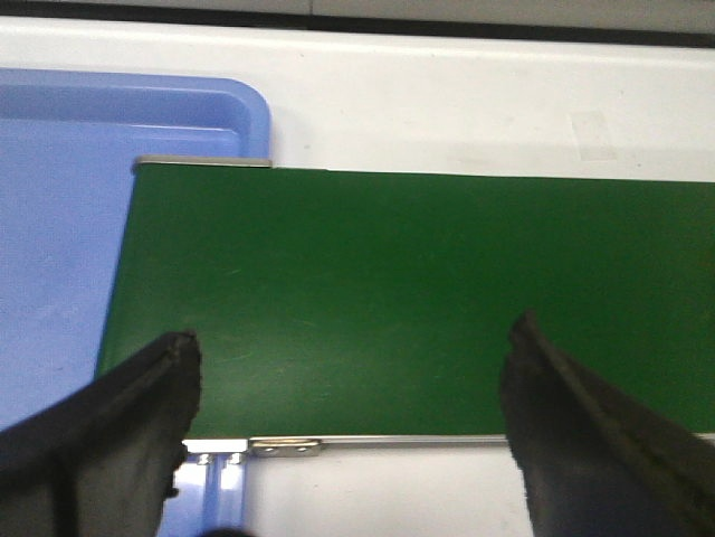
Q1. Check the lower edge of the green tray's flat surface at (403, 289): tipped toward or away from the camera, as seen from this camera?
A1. toward the camera

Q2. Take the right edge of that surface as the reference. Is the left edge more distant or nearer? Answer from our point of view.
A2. nearer

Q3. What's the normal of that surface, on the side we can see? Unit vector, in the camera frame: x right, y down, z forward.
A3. [0.09, -0.38, -0.92]

